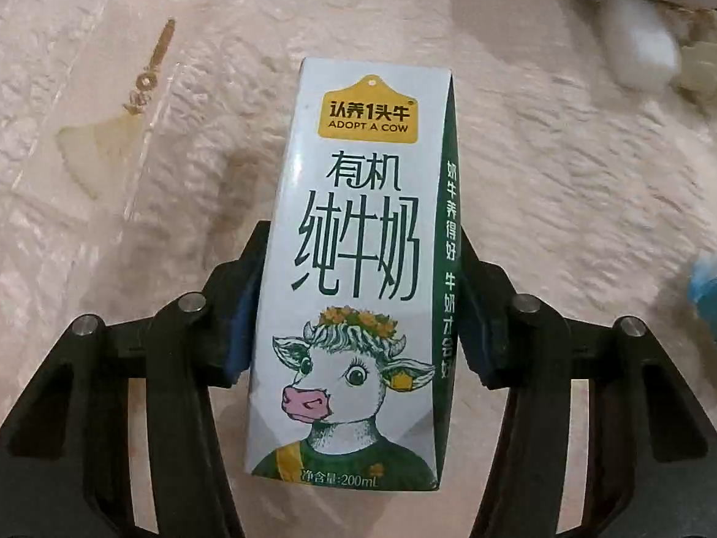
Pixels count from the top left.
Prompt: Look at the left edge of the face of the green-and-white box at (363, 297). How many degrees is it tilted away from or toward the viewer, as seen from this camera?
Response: 0°

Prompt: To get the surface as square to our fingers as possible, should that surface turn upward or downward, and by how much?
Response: turn it 43° down

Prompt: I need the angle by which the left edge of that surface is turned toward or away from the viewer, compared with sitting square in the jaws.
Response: 2° away

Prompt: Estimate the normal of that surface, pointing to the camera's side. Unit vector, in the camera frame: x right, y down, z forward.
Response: (-0.01, -0.15, -0.99)

